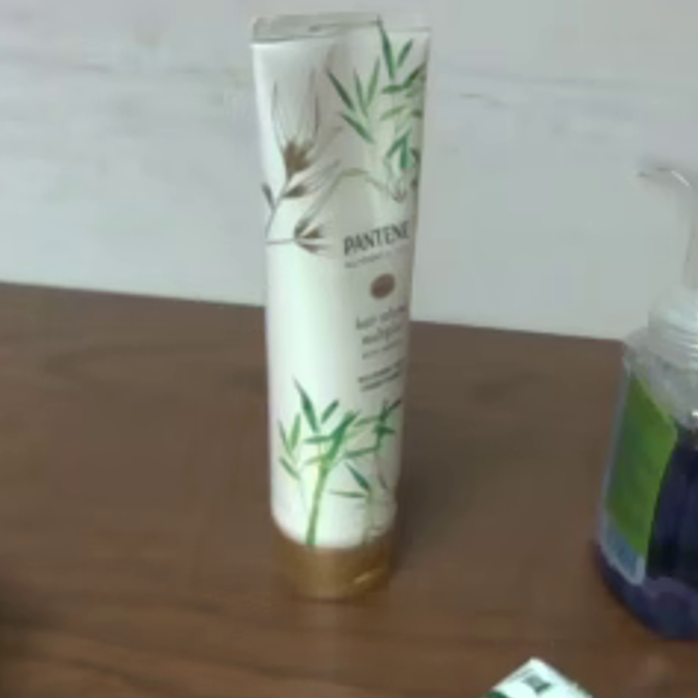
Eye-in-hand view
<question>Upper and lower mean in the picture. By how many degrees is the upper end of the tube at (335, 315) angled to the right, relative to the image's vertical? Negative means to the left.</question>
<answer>1</answer>
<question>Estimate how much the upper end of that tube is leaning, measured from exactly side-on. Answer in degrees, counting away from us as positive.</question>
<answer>-22</answer>
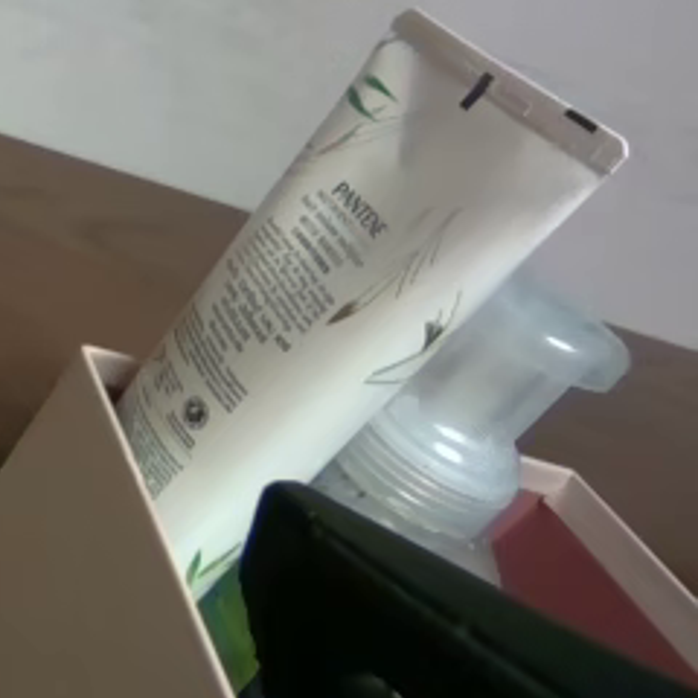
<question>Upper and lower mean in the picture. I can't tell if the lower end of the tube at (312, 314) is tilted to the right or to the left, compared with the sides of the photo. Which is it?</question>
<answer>to the left</answer>
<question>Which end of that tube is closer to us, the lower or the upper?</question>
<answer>the upper end</answer>
